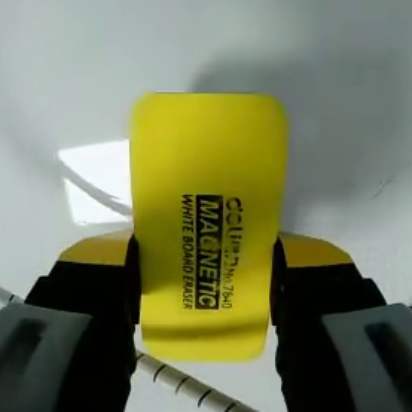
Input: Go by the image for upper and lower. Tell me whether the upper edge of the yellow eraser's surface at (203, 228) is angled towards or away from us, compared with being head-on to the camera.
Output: towards us
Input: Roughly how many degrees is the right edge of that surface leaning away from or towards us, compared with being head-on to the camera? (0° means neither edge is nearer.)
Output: 1 degree towards us
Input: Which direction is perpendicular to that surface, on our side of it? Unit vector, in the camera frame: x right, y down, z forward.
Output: x=-0.01, y=0.31, z=-0.95
